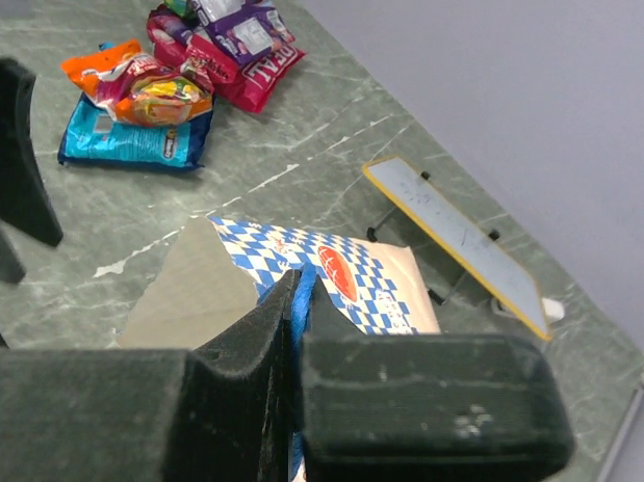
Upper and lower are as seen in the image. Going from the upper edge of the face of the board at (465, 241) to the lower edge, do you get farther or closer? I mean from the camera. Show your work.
Normal (right, down, forward): (0.59, -0.68, -0.44)
Result: closer
